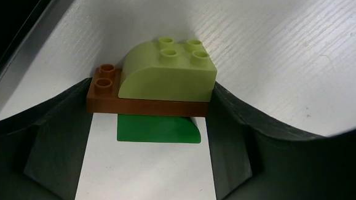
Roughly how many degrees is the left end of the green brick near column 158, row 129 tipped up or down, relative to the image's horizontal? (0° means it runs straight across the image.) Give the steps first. Ends: left column 116, row 128; right column 200, row 131
Result: 2 deg up.
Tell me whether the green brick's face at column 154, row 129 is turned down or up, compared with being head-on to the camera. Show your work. Normal (right, down, forward): (0.13, 0.48, -0.87)
Result: Down.
